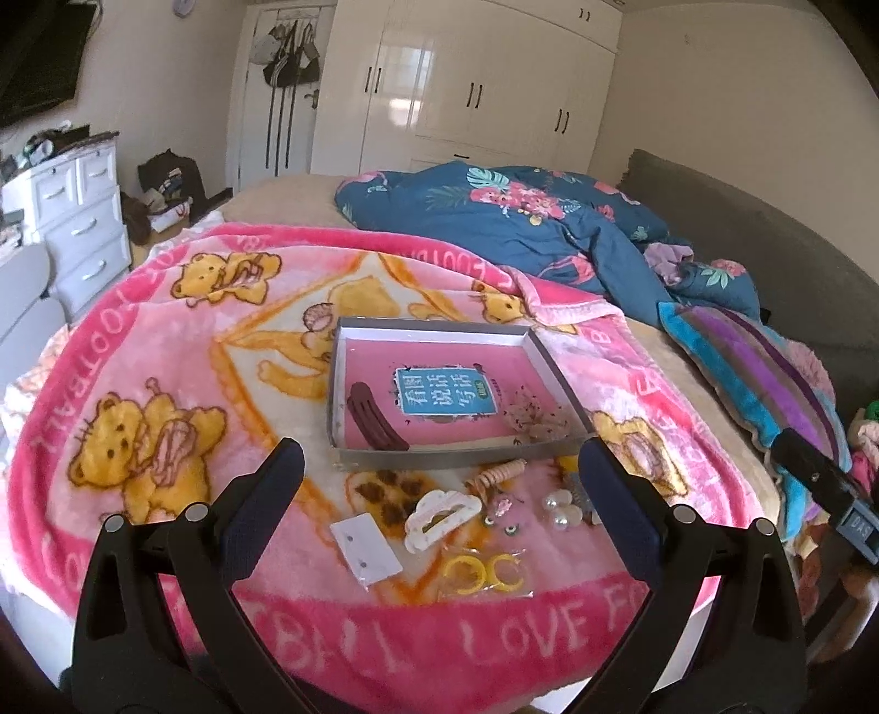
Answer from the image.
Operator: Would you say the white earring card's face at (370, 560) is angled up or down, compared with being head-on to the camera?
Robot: Up.
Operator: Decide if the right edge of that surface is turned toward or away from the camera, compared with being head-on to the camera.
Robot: Away from the camera.
